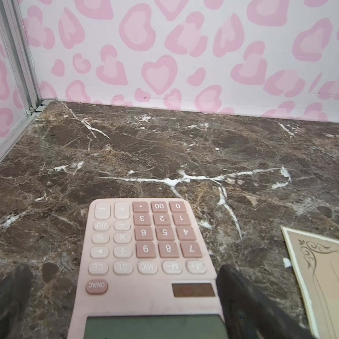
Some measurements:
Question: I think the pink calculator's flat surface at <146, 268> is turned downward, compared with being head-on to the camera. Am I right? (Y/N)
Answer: N

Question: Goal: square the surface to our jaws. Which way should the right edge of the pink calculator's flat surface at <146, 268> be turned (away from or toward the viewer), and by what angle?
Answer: Turn it 1 degree toward the viewer

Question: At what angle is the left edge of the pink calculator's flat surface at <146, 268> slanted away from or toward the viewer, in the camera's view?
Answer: 7 degrees toward the viewer

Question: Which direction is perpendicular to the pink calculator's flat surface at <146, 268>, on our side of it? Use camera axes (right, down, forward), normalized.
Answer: x=0.15, y=-0.81, z=-0.57

